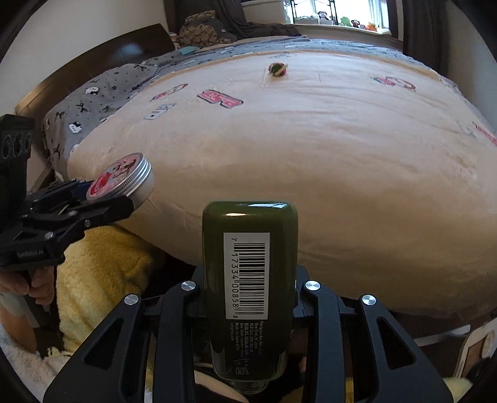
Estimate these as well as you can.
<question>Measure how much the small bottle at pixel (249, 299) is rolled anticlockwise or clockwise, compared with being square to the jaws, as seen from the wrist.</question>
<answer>0 deg</answer>
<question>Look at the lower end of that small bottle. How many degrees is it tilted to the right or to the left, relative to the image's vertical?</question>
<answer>1 deg left</answer>
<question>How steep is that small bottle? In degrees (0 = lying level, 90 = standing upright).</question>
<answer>34 deg</answer>
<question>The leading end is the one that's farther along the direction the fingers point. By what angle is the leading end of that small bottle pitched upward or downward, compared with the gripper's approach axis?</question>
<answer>74 deg up</answer>
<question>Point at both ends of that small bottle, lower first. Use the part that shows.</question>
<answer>(247, 393) and (250, 201)</answer>
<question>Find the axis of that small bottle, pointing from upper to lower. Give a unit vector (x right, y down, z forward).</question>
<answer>[-0.01, 1.00, -0.04]</answer>
